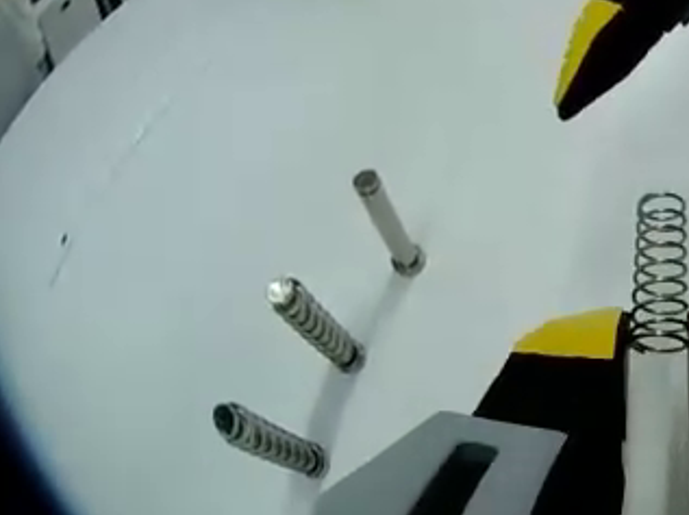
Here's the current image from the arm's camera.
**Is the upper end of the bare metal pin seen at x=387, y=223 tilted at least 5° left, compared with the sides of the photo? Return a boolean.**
True

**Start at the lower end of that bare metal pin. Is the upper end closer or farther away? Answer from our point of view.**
Closer.

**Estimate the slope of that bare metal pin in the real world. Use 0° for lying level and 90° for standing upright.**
89°.

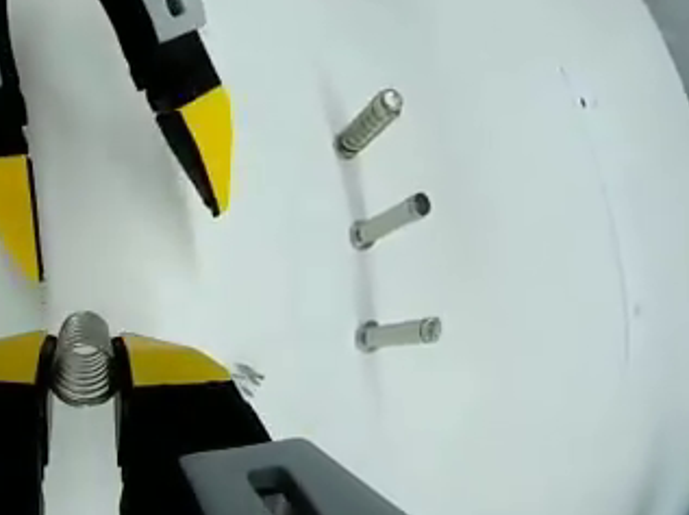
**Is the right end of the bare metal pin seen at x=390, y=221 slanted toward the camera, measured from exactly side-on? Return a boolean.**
True

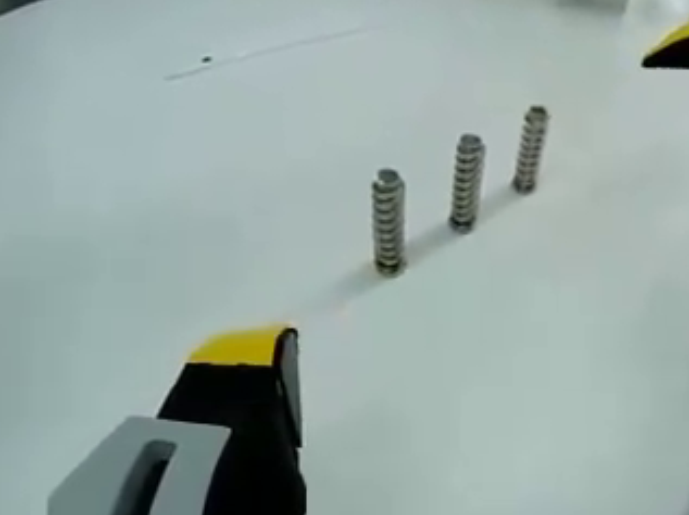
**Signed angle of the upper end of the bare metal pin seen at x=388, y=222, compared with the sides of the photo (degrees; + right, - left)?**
-2

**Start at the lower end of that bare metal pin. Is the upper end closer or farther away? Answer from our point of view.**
Closer.

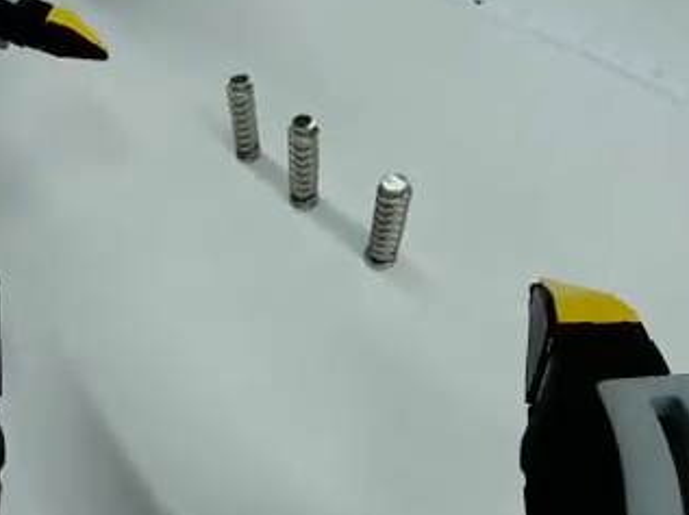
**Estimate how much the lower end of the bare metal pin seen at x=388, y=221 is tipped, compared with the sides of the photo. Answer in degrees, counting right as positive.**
-13

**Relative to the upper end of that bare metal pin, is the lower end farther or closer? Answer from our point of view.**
Farther.

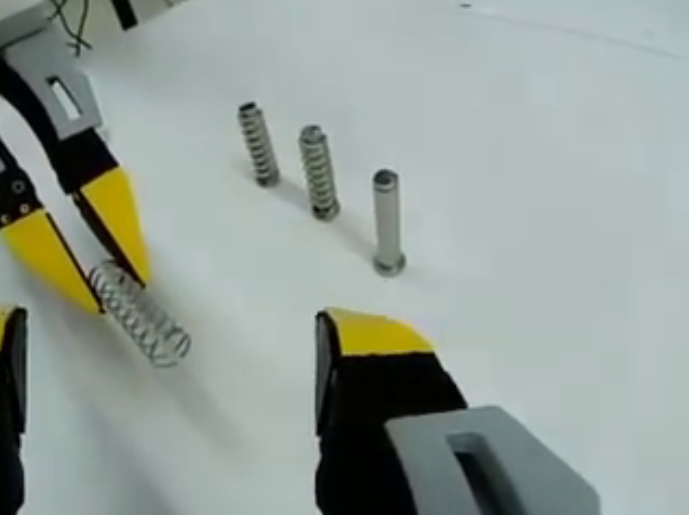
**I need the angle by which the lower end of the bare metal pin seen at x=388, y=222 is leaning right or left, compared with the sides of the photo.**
3° right.

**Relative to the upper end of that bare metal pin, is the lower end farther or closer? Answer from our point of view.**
Farther.

